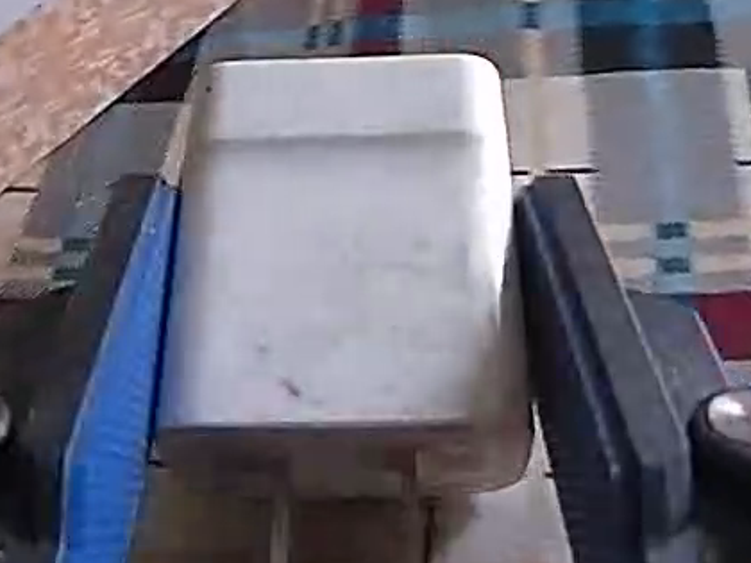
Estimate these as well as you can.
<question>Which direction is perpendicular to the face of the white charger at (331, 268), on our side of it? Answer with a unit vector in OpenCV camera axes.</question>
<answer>[-0.02, -0.48, -0.88]</answer>
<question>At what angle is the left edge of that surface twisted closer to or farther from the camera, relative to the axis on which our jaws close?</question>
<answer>3 deg farther</answer>
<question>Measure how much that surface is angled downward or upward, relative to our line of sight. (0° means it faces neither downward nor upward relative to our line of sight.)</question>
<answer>29 deg up</answer>
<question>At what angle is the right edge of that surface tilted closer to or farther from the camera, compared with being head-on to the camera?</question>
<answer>3 deg closer</answer>
